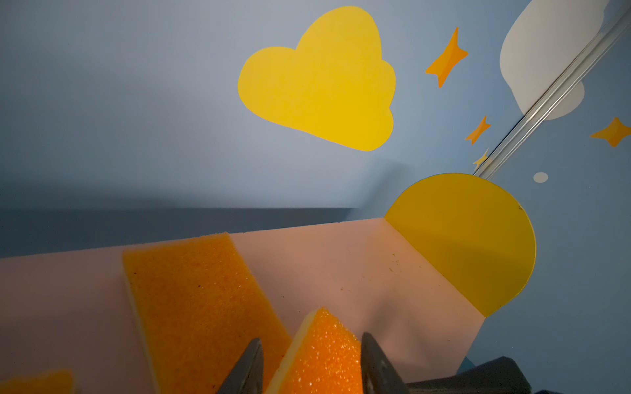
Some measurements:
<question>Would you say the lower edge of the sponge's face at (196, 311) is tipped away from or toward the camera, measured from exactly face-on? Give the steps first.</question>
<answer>Normal (right, down, forward): (0.40, -0.81, -0.42)
Result: Toward</answer>
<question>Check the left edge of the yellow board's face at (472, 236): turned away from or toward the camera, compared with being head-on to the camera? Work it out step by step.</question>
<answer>Normal (right, down, forward): (-0.70, 0.00, -0.72)
Result: Away</answer>
